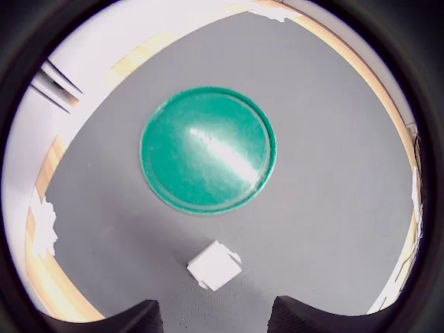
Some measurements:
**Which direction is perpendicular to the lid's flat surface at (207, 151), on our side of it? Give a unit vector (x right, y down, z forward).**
[0.07, -0.17, -0.98]

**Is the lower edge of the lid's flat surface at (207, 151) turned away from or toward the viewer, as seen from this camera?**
toward

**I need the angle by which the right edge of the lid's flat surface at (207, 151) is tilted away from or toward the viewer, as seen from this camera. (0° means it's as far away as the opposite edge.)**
0 degrees

